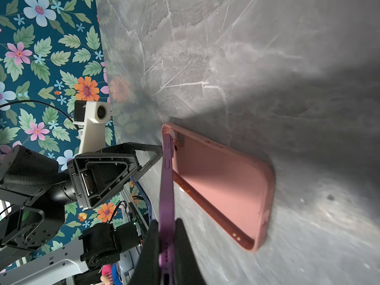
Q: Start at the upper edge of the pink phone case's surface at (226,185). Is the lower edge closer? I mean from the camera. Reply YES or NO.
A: NO
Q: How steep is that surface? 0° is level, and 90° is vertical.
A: 0°
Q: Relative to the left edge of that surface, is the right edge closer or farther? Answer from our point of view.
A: closer
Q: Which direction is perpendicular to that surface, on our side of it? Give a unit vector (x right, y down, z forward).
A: (-0.81, 0.20, -0.56)
